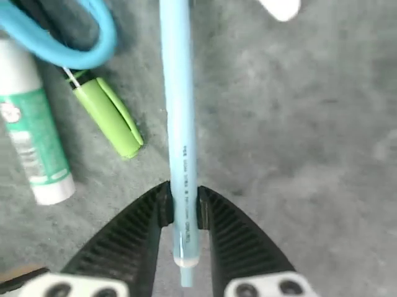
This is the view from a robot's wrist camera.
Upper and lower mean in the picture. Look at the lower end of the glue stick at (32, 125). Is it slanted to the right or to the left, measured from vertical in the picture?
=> To the right.
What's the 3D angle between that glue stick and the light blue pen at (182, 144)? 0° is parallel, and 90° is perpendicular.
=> 9 degrees.
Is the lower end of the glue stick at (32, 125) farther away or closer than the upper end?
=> Farther away.
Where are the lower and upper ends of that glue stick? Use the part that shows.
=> (54, 203) and (9, 38)
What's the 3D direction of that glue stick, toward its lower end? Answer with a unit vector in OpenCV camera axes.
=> [0.01, 0.90, 0.43]
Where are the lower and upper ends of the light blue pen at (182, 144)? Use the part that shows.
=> (188, 286) and (175, 0)
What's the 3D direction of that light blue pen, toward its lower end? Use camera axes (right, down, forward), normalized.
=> [0.03, 0.96, 0.28]
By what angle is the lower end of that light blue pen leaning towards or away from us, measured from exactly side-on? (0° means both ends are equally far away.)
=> 20 degrees away from us.
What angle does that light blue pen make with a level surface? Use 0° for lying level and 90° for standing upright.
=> 9 degrees.
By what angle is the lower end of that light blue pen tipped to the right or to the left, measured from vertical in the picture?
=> 3 degrees to the right.
